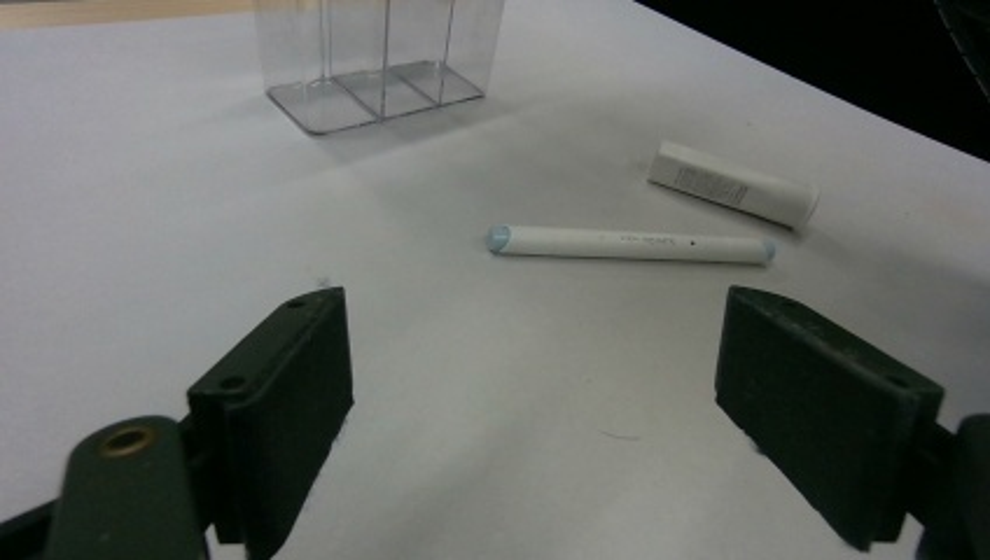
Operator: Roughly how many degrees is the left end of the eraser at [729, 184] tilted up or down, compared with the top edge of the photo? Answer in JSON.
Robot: {"direction": "up", "degrees": 19}
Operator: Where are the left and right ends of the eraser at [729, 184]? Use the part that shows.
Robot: [653, 158] and [812, 213]
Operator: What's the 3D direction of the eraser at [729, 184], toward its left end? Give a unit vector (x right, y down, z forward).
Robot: [-0.91, -0.38, 0.18]
